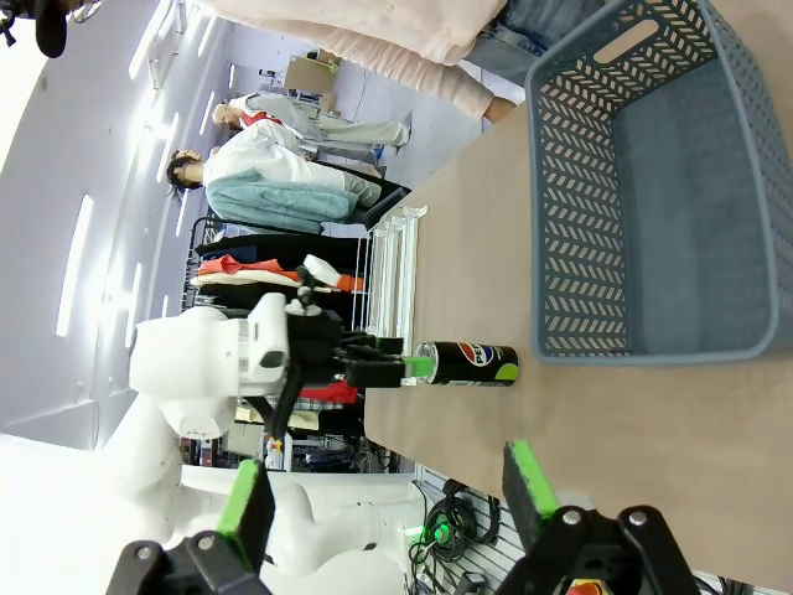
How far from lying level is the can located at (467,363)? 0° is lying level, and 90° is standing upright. 86 degrees
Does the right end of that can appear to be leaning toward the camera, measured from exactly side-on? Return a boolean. false
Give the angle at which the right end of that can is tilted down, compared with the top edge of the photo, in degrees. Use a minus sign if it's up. 7
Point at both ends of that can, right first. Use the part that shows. (519,369) and (415,357)
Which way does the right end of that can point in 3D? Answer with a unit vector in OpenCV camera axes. x=0.89, y=0.17, z=0.42
